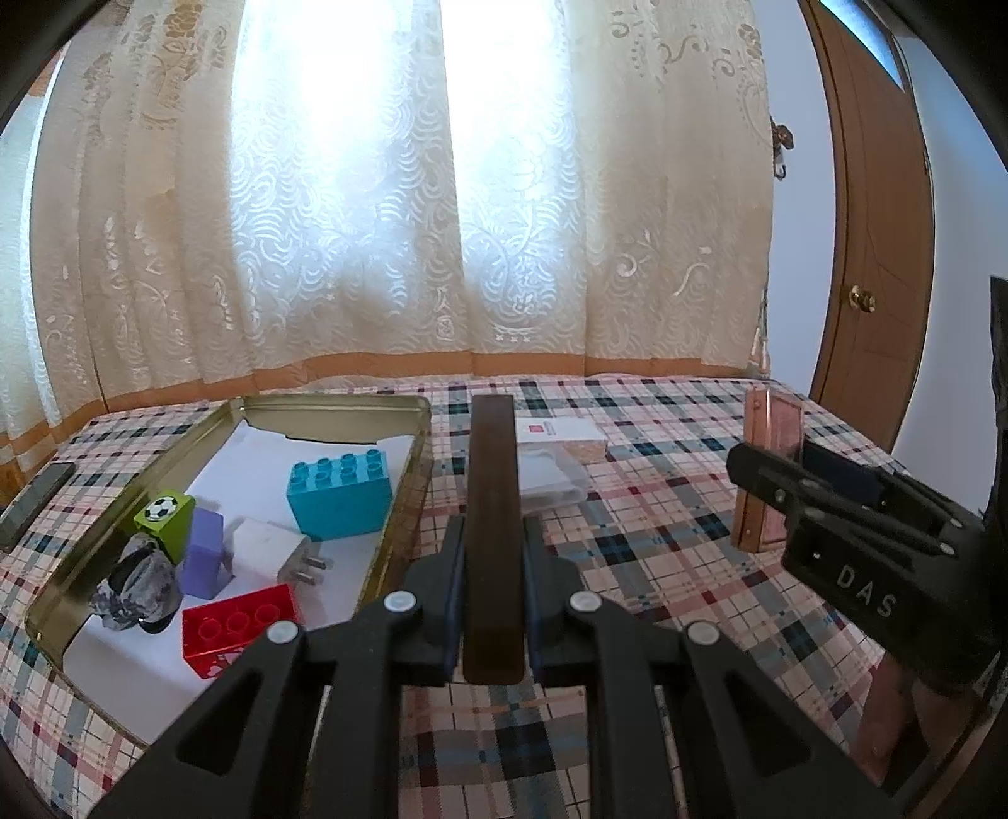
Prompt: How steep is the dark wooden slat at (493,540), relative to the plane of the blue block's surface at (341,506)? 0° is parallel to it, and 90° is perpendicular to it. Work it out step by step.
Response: Ends: lower (494,684); upper (492,395)
Axis, upper to lower (right, down, forward): (0.02, 0.69, -0.72)
Other normal: (0.34, 0.35, -0.87)
Result: 62 degrees

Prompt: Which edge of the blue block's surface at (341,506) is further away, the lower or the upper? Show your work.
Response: Normal (right, down, forward): (0.34, 0.35, -0.87)
Result: The lower edge

